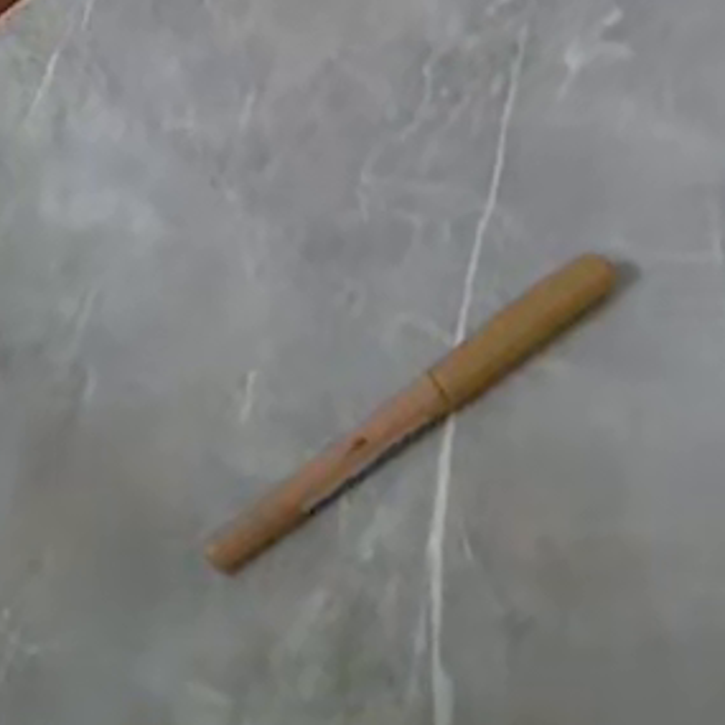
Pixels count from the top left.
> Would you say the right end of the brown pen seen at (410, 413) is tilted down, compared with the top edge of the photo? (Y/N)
N
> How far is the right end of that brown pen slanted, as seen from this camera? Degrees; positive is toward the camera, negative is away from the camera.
-4
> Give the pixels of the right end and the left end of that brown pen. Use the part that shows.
(614, 259) and (209, 564)
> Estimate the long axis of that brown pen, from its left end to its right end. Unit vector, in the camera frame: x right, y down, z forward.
[0.81, -0.58, 0.06]
